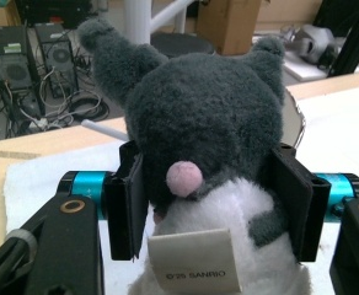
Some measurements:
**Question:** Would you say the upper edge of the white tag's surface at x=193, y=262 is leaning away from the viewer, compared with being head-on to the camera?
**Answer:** no

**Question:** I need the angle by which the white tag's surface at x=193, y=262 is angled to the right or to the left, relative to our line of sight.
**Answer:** 2° to the left

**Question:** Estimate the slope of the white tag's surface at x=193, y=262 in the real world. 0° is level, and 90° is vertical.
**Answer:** 59°

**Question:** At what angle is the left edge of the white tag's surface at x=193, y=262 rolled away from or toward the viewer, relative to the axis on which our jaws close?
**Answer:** 5° away from the viewer

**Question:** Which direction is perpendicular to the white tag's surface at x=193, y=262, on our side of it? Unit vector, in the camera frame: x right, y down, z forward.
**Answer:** x=-0.08, y=0.15, z=-0.99

